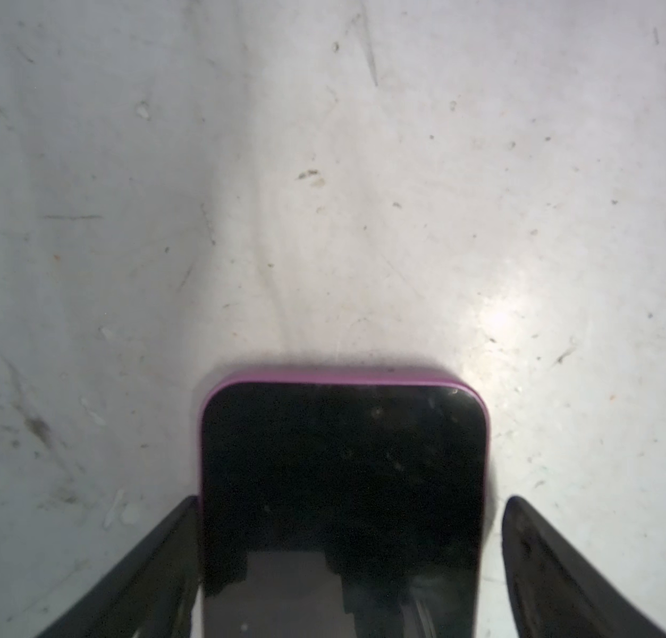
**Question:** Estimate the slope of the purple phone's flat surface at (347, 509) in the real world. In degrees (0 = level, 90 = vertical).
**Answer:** 2 deg

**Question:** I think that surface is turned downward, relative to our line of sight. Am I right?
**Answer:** Yep

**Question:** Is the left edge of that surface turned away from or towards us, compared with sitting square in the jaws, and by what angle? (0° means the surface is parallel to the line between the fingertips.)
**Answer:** Towards by 2 deg

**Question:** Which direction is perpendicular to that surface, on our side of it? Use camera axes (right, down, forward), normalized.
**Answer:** (-0.04, 0.13, -0.99)

